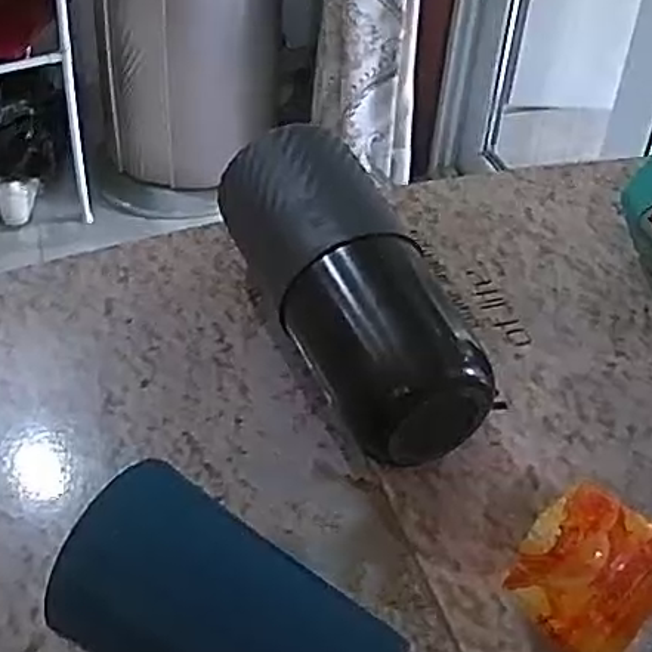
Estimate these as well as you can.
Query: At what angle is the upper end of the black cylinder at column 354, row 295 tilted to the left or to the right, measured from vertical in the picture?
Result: to the left by 29 deg
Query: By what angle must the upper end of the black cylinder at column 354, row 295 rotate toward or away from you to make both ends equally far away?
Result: turn it toward me by 36 deg
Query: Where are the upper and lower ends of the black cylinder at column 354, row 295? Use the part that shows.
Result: column 264, row 134 and column 444, row 457
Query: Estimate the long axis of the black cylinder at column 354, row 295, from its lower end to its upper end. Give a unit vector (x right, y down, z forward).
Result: x=-0.39, y=-0.74, z=0.55
